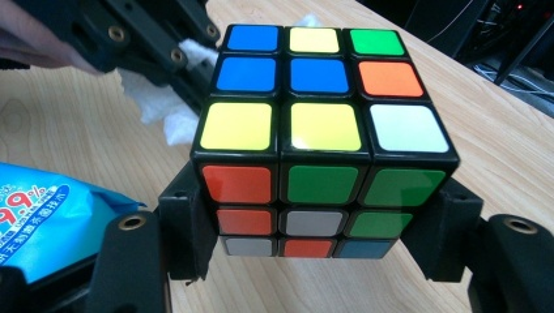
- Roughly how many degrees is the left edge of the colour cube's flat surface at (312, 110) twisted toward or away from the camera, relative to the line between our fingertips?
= 0°
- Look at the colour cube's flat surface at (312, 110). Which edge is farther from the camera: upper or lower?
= upper
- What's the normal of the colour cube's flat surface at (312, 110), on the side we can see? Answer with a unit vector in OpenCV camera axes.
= [0.02, -0.58, -0.81]
